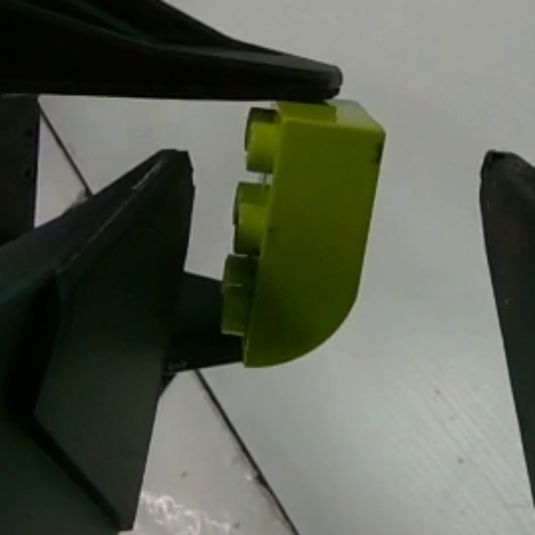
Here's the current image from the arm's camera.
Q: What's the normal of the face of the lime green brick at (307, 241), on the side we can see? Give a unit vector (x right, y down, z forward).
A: [0.14, 0.39, -0.91]
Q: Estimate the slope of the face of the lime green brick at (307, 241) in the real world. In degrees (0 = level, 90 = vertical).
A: 58 deg
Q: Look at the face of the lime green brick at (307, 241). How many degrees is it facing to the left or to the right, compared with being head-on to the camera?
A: 12 deg right
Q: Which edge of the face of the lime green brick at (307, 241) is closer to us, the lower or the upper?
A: Upper
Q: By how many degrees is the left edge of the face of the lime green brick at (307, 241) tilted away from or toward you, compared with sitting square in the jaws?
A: 14 deg toward
